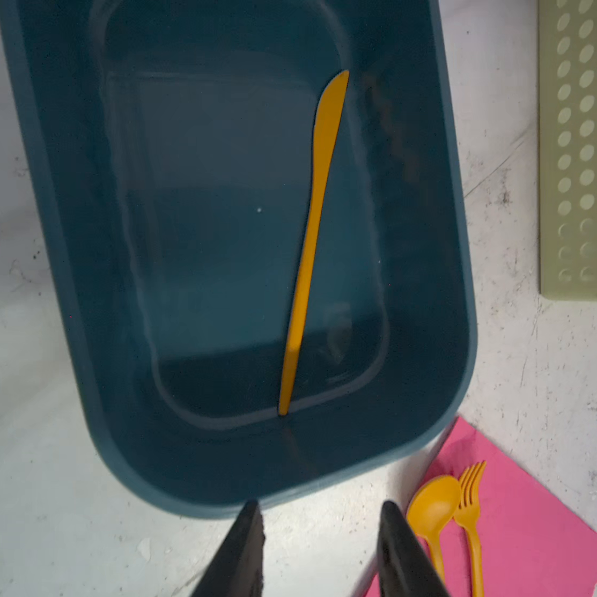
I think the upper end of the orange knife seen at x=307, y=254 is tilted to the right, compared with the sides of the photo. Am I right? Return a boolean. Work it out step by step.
Ends: upper x=336, y=68; lower x=283, y=417
Result: true
